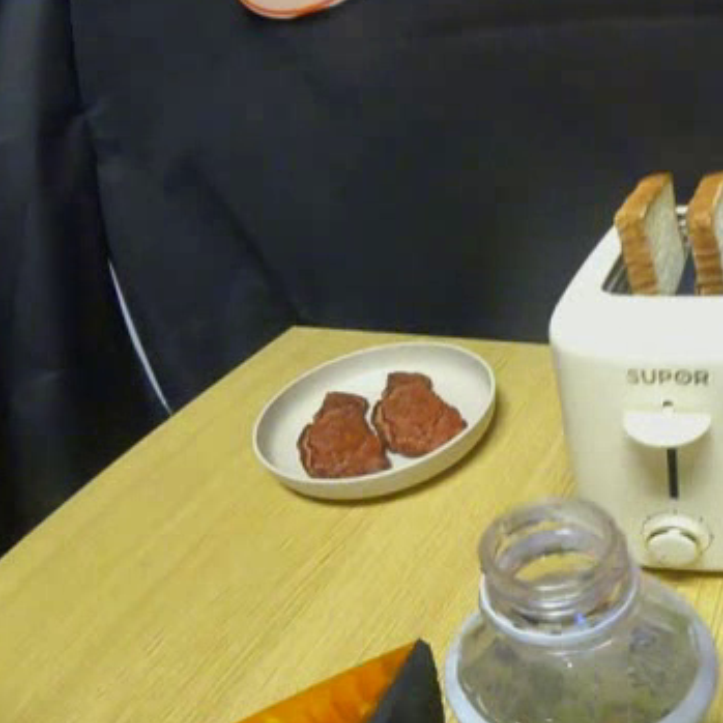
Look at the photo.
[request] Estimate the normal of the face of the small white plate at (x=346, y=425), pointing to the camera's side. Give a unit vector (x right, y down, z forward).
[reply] (-0.32, -0.80, -0.51)
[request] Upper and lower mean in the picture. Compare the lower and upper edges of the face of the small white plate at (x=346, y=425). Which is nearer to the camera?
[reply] Lower
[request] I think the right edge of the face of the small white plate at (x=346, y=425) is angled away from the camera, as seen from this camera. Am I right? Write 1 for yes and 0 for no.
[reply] 0
